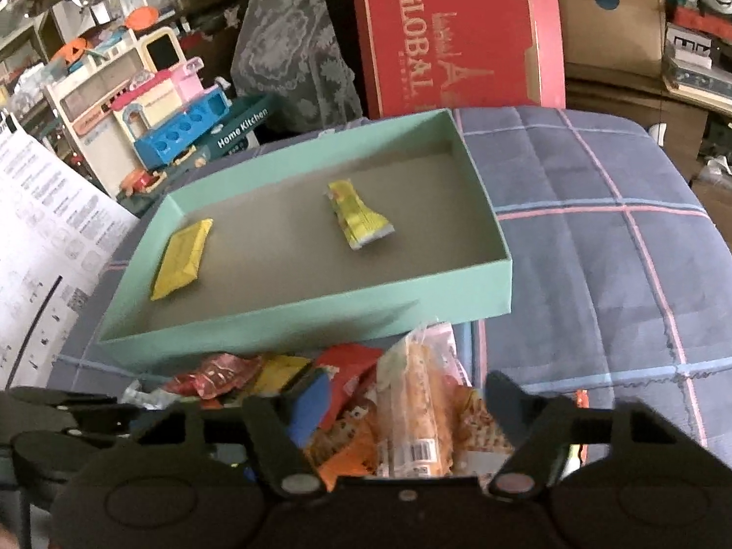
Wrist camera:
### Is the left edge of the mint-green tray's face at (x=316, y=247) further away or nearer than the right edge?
further away

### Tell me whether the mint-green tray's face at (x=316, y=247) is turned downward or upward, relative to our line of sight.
upward

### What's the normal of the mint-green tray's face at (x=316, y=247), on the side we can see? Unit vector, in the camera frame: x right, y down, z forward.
(-0.28, -0.62, -0.73)

